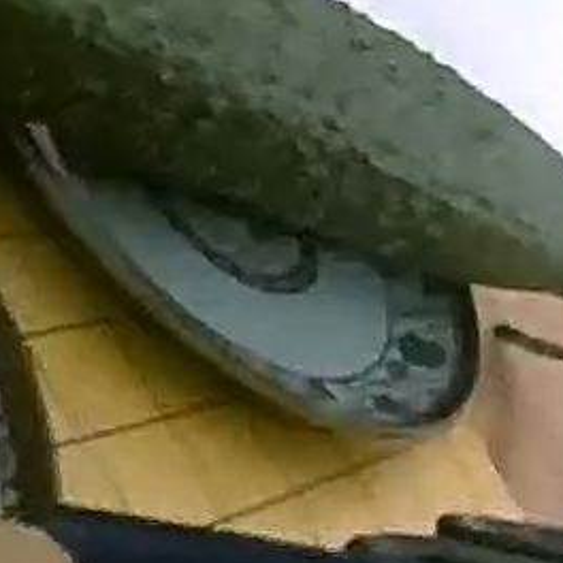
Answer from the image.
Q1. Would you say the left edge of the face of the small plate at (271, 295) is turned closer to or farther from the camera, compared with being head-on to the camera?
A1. Closer

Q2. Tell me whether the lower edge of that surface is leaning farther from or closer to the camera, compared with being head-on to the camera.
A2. Closer

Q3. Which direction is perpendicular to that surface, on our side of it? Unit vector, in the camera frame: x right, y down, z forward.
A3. x=0.62, y=-0.64, z=-0.46

